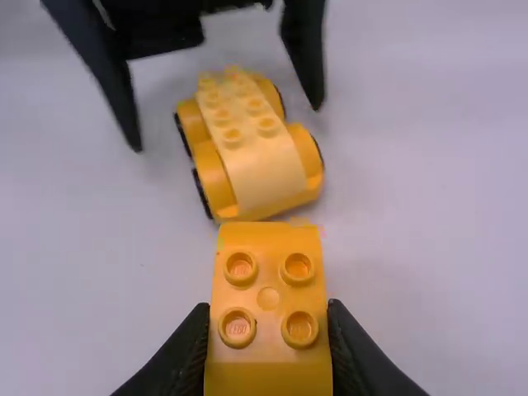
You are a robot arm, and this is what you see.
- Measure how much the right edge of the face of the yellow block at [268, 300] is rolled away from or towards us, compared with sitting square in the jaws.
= 0 deg
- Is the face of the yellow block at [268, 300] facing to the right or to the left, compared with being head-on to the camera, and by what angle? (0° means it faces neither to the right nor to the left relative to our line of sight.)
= 0 deg
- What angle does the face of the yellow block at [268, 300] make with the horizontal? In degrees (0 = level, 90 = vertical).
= 6 deg
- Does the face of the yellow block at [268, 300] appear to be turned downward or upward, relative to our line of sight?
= Up
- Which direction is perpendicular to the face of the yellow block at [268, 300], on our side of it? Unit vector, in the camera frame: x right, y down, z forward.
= (-0.01, -0.57, -0.82)
